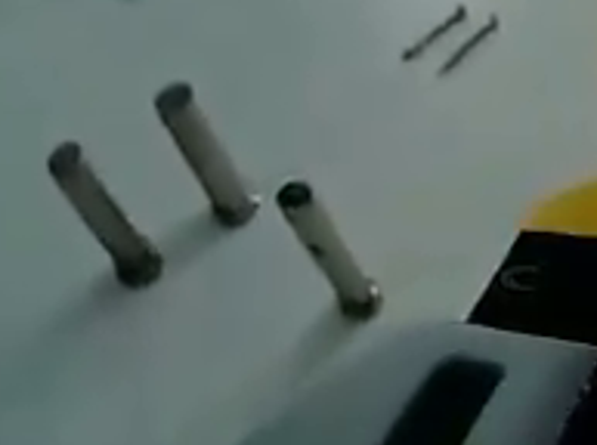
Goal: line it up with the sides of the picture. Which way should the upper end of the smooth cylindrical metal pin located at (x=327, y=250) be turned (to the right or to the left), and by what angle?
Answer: turn it 33 deg to the right
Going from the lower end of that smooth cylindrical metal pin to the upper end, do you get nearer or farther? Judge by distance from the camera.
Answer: nearer
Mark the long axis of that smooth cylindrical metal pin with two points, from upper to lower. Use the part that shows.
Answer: (x=287, y=184) and (x=372, y=314)
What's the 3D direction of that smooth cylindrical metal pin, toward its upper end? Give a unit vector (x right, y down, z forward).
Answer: x=-0.37, y=-0.61, z=-0.70
